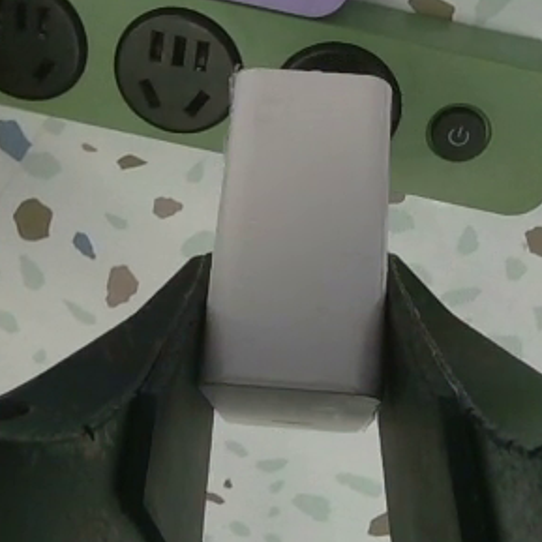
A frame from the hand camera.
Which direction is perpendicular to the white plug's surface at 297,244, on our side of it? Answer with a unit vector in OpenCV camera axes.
(-0.04, -0.29, -0.96)

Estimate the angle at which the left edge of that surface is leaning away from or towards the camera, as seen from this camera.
0°

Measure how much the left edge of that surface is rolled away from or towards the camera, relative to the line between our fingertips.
0°

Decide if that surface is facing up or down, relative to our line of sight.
up

